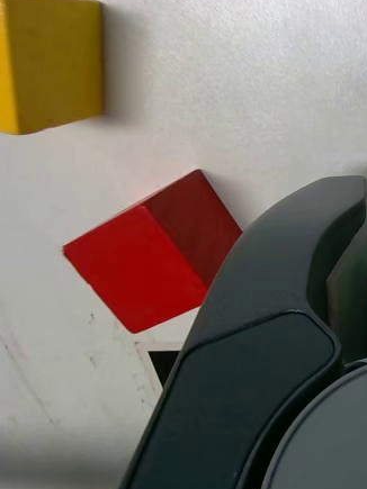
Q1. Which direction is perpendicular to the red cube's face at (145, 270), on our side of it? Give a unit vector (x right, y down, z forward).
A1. [-0.42, 0.42, -0.80]

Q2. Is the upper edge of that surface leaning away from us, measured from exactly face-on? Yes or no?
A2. No

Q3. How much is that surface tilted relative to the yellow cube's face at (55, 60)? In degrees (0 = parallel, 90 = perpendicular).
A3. 87°

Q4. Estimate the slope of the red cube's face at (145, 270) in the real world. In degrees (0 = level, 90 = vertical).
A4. 2°

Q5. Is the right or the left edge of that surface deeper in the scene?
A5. The left edge

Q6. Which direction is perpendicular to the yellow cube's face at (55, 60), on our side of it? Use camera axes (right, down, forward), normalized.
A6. [0.88, 0.25, -0.40]

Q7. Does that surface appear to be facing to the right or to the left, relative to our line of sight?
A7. To the right

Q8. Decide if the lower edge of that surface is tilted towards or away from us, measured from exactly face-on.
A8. Away from us

